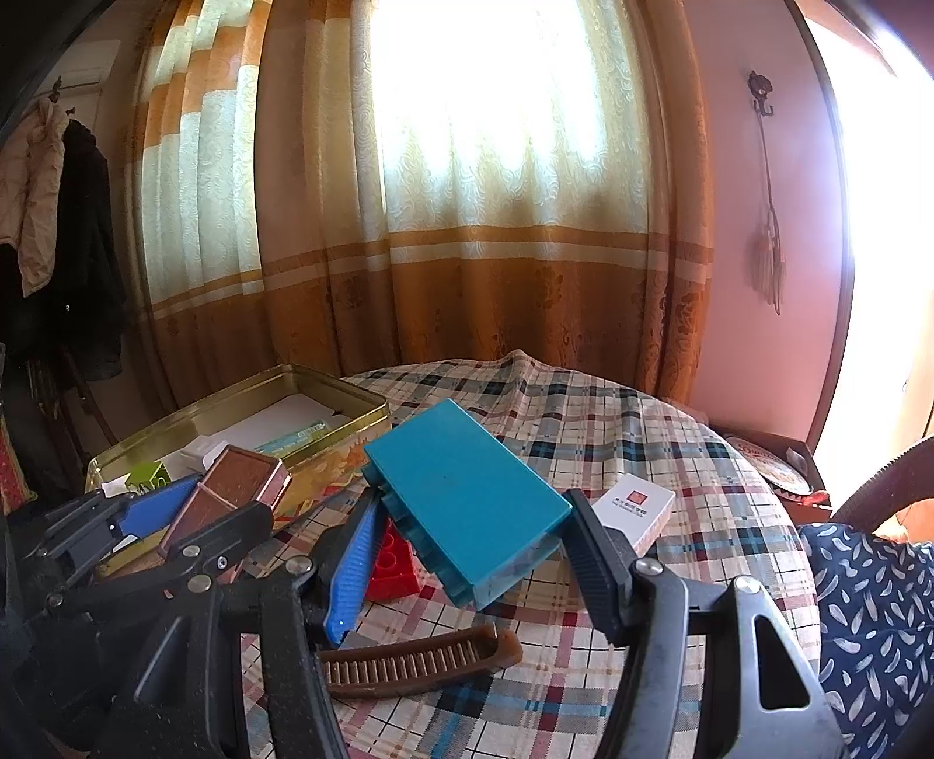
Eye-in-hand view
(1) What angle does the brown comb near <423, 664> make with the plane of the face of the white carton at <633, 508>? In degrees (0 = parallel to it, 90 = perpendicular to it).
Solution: 1°
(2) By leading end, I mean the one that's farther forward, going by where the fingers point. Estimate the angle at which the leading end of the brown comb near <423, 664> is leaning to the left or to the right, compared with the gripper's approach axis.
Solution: to the right by 74°
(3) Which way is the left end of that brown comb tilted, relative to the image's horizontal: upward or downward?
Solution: downward
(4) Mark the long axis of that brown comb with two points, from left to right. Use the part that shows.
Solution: <325, 680> and <517, 636>
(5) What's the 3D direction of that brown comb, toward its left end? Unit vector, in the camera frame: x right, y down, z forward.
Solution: x=-0.95, y=0.21, z=-0.23
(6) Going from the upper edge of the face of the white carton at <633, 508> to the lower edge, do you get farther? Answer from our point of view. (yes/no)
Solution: no
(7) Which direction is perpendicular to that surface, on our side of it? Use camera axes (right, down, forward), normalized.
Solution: x=-0.10, y=-0.92, z=-0.39
